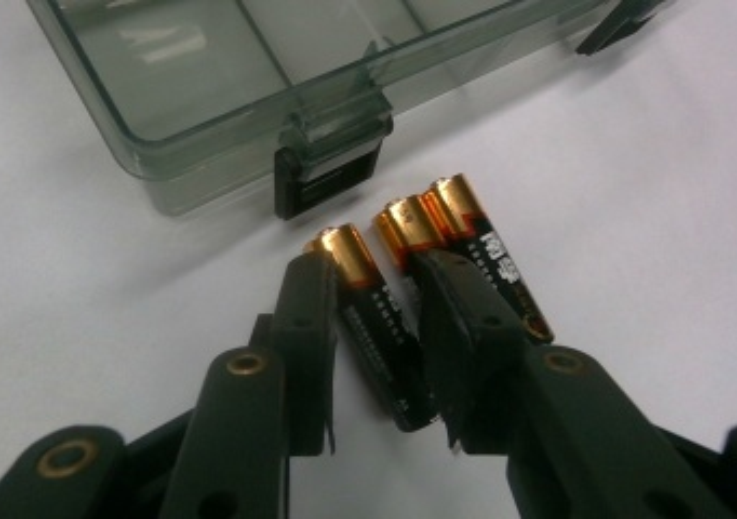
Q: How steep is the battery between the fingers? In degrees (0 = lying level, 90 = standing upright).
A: 0°.
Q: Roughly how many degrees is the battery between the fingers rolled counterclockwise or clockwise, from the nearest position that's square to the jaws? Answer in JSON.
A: {"direction": "counterclockwise", "degrees": 23}
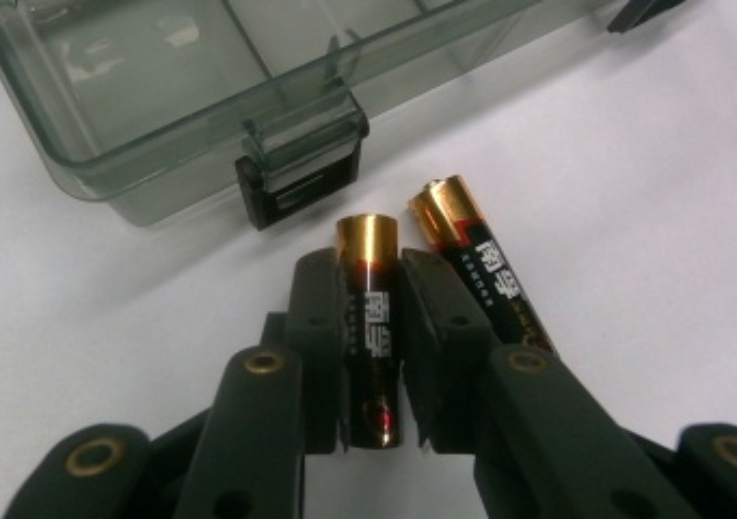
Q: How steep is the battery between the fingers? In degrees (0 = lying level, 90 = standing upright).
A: 2°.
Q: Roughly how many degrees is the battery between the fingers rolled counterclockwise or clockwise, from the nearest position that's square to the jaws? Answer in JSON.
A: {"direction": "counterclockwise", "degrees": 1}
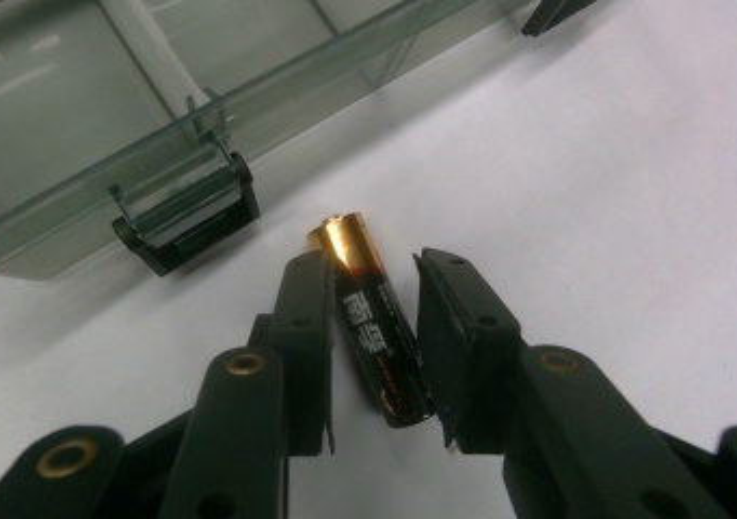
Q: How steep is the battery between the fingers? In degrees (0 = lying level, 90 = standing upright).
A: 3°.
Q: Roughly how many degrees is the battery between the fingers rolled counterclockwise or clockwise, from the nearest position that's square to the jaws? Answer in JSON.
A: {"direction": "counterclockwise", "degrees": 19}
